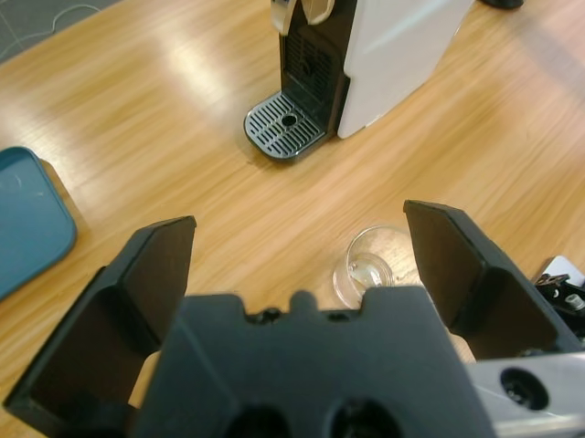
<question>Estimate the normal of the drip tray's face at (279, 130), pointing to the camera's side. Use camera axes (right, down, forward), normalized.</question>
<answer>(0.01, -0.34, -0.94)</answer>
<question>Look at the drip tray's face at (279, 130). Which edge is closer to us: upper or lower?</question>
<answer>Lower.</answer>
